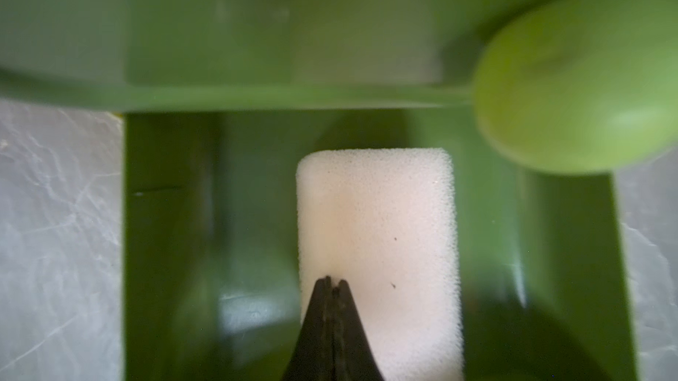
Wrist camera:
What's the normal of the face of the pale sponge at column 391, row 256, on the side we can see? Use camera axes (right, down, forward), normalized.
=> (0.23, 0.08, -0.97)
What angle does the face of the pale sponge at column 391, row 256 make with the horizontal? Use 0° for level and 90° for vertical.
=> 5°
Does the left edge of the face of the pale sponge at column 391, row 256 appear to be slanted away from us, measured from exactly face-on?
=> no
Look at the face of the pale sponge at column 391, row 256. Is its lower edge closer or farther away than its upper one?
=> farther away
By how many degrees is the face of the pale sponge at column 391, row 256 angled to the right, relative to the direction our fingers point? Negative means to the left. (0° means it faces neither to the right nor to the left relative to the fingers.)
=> 12
